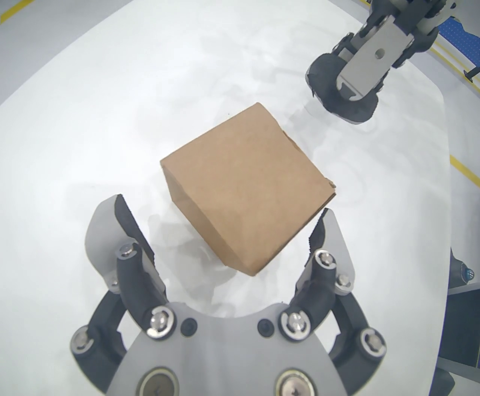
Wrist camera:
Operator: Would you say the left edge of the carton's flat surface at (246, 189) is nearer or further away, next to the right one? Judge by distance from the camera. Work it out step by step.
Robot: Normal (right, down, forward): x=0.27, y=-0.28, z=-0.92
Result: Nearer.
